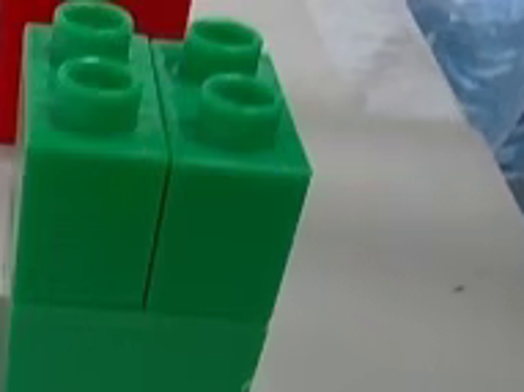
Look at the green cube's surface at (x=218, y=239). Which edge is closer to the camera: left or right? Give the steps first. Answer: Normal (right, down, forward): (0.16, 0.44, -0.88)
Result: Left.
